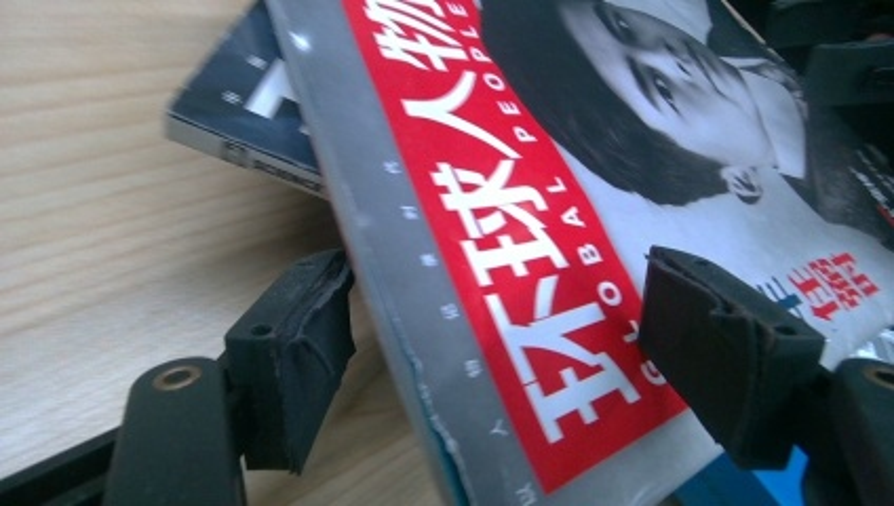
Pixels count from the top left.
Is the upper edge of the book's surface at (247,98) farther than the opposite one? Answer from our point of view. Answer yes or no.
Yes
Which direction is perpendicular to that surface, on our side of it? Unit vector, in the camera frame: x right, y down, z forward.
(0.39, -0.46, -0.80)
